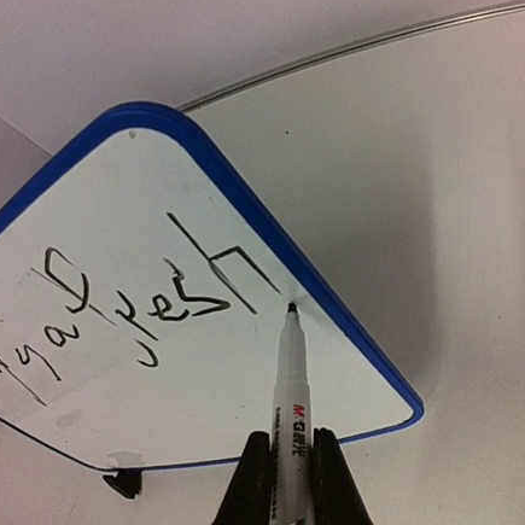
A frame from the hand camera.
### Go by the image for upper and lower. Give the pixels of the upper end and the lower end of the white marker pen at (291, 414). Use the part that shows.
(293, 303) and (289, 524)

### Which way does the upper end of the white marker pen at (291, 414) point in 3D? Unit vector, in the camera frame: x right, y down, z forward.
x=0.08, y=-0.43, z=0.90

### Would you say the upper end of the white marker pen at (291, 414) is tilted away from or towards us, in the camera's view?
Away from us

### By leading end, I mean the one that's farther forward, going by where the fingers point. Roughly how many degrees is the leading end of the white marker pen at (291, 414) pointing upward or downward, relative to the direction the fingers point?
Downward by 4°

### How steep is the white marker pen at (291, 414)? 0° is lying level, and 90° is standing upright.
31°

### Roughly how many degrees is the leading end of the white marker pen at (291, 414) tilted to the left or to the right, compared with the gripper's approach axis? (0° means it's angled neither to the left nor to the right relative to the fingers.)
To the right by 1°

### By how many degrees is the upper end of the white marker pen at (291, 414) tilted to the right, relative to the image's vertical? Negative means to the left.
1

